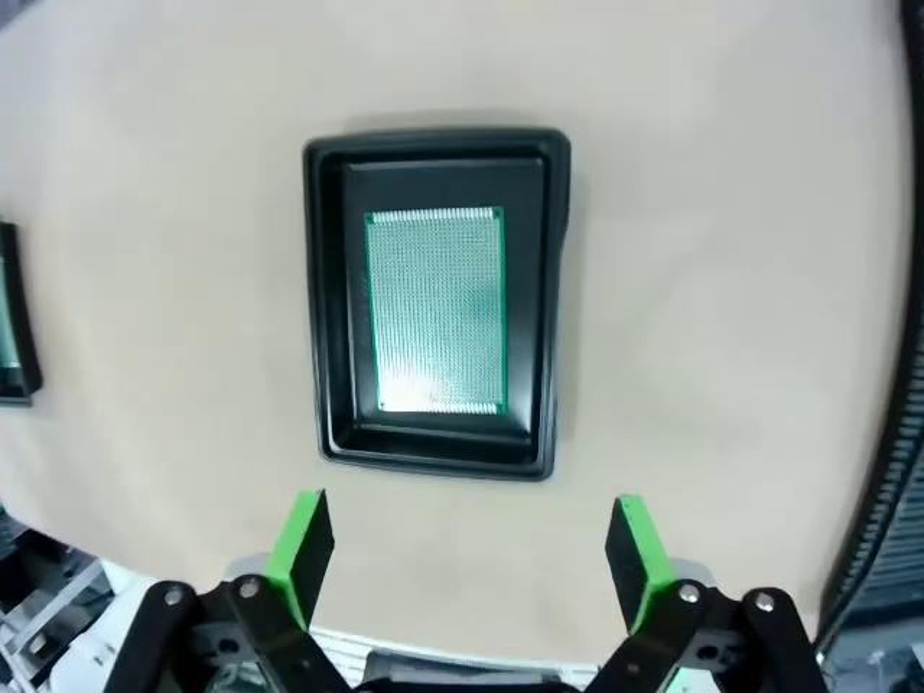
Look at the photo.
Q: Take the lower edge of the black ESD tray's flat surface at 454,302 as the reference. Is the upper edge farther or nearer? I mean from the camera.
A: nearer
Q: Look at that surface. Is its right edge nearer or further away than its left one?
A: nearer
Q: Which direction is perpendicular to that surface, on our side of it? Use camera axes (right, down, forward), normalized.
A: (-0.18, 0.27, -0.95)
